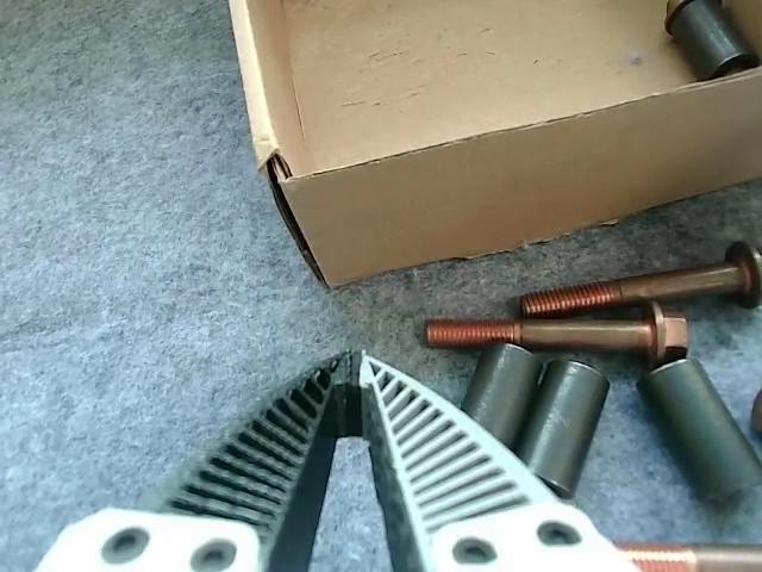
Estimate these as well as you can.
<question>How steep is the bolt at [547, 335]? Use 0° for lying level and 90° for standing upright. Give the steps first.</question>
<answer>Ends: right [688, 338]; left [425, 332]
Axis, left to right (right, down, forward): [0.96, -0.01, -0.29]
Up: [-0.16, -0.47, -0.87]
Result: 6 degrees</answer>
